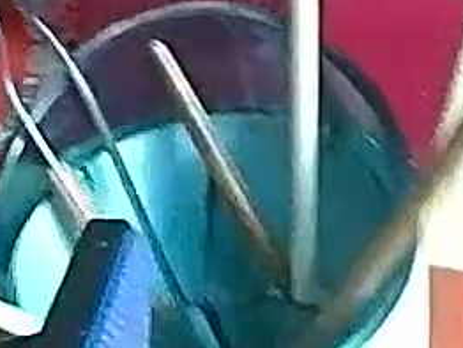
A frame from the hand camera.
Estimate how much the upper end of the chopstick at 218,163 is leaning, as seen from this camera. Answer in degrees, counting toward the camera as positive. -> 8
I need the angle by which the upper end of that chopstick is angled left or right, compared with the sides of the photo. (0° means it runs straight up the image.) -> 28 degrees left
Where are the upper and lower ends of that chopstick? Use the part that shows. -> 154,38 and 284,287
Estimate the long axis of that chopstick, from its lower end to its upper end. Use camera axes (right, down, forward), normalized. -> [-0.46, -0.88, -0.14]
